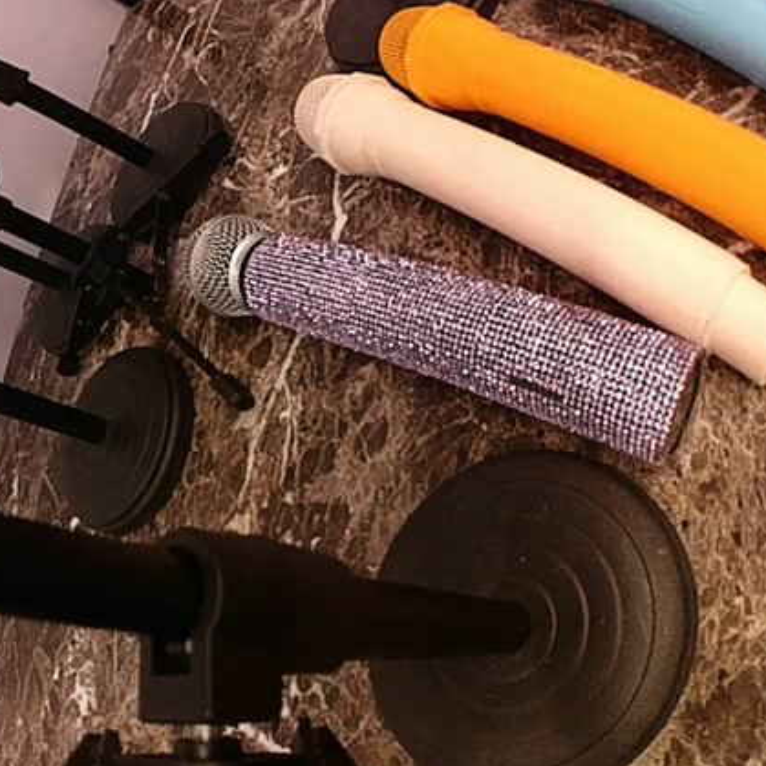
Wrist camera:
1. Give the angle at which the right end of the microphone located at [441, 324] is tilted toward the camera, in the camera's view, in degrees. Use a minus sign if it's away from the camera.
38
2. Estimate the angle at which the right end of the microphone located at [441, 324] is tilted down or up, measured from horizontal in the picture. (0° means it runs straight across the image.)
Down by 19°
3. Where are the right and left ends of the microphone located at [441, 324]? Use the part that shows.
[686, 417] and [188, 250]
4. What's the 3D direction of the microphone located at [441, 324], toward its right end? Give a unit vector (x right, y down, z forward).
[0.76, 0.32, -0.57]
